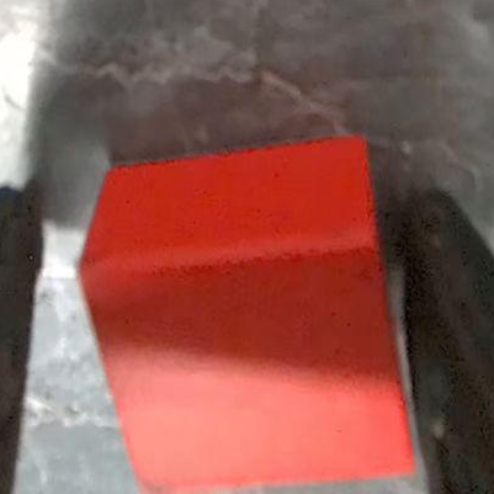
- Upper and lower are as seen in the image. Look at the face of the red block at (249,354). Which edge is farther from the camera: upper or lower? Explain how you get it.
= Normal (right, down, forward): x=-0.05, y=0.67, z=-0.74
Result: The lower edge.
